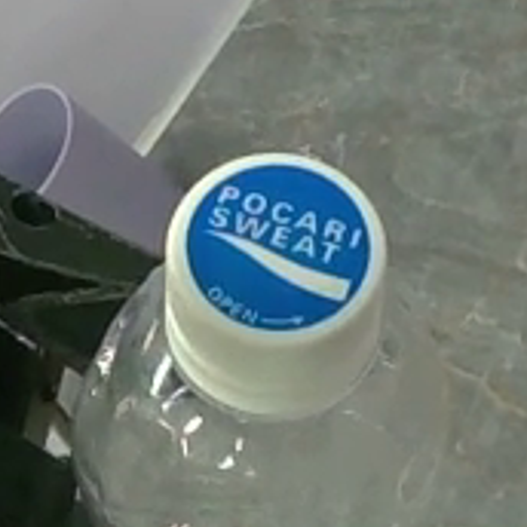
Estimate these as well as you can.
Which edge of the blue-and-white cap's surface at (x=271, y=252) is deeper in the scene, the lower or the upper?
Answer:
upper
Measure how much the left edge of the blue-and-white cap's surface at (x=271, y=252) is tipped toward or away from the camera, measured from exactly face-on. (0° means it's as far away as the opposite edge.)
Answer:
0°
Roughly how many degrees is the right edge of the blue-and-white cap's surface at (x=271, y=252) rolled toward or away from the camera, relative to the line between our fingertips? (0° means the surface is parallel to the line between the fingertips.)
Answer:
away by 1°
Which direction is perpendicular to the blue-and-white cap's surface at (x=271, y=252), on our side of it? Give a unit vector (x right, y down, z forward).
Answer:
[0.00, -0.39, -0.92]
